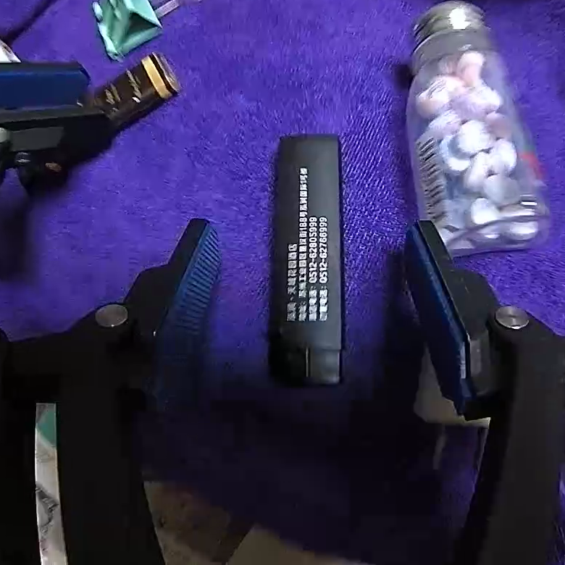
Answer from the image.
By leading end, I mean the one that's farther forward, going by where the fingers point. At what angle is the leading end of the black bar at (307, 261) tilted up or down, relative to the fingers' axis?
Up by 45 degrees.
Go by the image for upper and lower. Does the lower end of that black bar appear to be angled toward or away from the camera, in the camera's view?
Toward.
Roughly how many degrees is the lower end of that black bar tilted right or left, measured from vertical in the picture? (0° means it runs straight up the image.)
Left by 2 degrees.
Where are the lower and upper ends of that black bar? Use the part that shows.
(303, 387) and (310, 134)
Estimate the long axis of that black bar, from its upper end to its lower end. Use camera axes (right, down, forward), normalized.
[-0.04, 0.99, -0.16]
